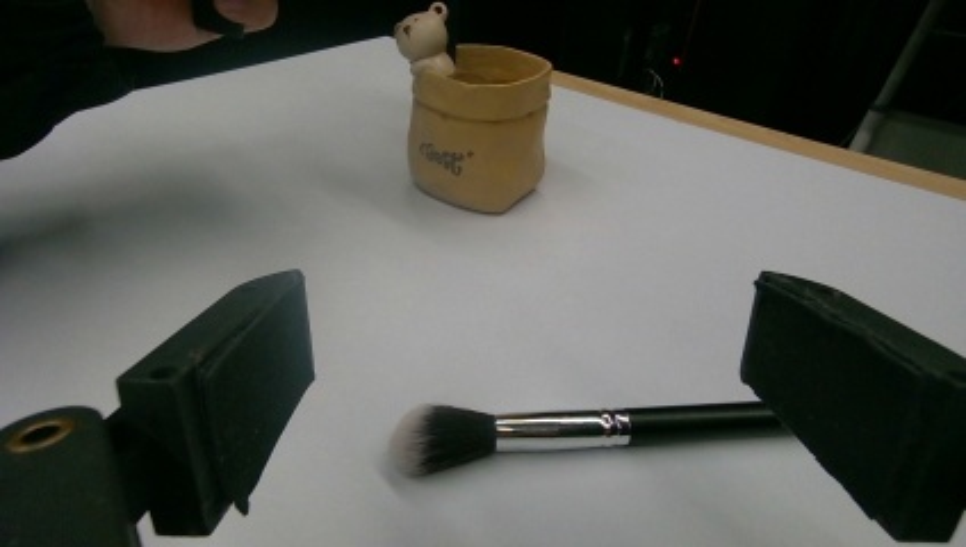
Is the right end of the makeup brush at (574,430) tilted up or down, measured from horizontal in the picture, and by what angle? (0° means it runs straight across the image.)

4° up

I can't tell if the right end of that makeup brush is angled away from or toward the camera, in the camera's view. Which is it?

Away

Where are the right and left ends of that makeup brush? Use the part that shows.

(778,415) and (390,442)

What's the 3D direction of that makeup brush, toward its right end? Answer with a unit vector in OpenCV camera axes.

(0.99, -0.04, 0.09)

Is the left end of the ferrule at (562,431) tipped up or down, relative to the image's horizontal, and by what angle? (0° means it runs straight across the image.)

3° down

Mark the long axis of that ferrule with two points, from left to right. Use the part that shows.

(496,435) and (631,426)

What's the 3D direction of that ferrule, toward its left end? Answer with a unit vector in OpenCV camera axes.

(-1.00, 0.04, -0.07)

